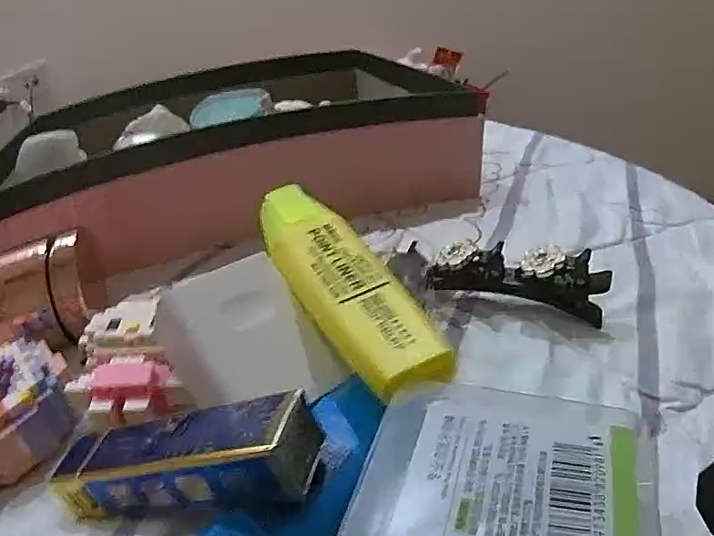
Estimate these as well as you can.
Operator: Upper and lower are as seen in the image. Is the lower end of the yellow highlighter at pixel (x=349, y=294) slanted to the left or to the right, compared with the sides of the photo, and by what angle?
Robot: to the right by 40 degrees
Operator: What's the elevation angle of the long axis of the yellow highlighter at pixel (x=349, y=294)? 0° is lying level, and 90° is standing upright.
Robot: 10 degrees
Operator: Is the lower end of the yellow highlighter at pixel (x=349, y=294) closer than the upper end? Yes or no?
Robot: yes
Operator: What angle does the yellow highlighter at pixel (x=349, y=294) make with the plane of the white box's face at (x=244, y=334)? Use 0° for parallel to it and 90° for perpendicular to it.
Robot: 18 degrees
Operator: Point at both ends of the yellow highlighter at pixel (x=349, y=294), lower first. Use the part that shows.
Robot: (x=433, y=394) and (x=267, y=193)
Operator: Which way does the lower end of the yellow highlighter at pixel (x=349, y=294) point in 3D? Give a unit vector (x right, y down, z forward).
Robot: (0.47, 0.52, -0.71)
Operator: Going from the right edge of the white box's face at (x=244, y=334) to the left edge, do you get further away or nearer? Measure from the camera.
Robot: nearer
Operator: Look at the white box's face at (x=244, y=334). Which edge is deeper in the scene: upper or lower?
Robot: the upper edge
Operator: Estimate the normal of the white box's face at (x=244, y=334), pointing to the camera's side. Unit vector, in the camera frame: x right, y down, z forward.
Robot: (0.33, -0.65, -0.69)
